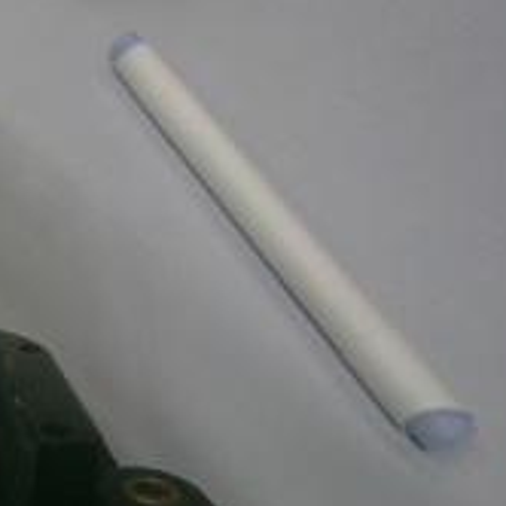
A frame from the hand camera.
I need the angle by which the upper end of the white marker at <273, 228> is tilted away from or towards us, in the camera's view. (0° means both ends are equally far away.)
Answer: 24° away from us
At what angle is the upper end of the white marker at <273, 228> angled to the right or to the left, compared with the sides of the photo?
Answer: 40° to the left
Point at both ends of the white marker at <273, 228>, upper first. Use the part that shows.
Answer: <116, 41> and <451, 443>
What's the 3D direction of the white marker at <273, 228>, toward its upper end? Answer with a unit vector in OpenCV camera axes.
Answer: x=-0.54, y=-0.76, z=0.36
